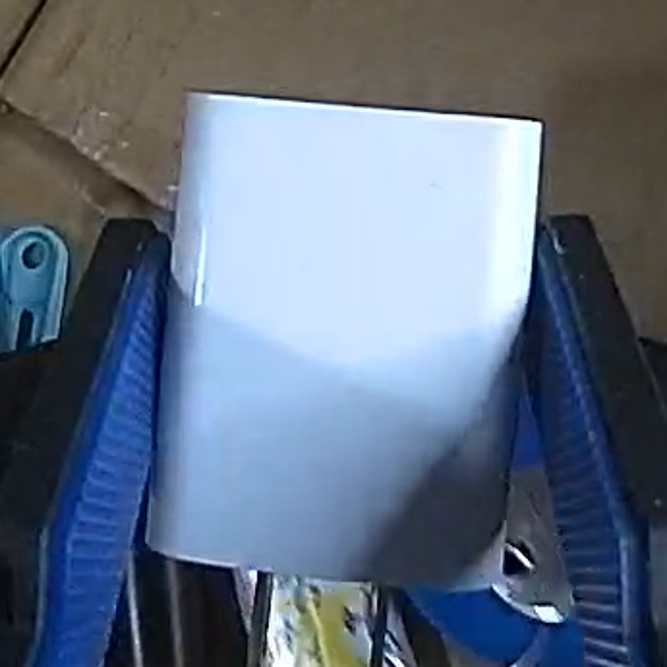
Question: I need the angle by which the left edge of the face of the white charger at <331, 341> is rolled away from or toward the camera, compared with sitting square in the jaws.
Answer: Away from the camera by 6 deg

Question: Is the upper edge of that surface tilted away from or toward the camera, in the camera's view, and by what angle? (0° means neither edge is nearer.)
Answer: Toward the camera by 8 deg

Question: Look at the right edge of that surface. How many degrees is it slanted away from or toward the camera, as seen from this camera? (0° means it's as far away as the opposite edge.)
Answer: Toward the camera by 6 deg

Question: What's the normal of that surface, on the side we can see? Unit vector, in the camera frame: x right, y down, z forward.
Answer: x=-0.11, y=0.13, z=-0.99

